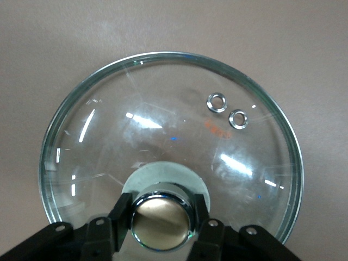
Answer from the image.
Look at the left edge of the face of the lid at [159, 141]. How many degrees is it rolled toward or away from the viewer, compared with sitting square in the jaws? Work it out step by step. Normal (right, down, forward): x=-0.06, y=0.19, z=-0.98
Line between the fingertips: x=1.00, y=-0.02, z=-0.01
Result: Away from the viewer by 3°.
